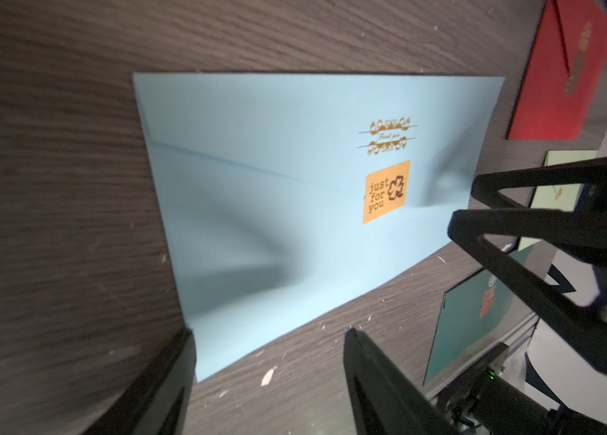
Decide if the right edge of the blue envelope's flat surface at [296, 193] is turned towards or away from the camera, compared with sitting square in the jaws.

away

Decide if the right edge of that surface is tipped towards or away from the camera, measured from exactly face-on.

away

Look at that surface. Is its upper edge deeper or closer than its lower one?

closer

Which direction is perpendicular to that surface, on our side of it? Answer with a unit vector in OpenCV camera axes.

(0.61, 0.30, -0.73)

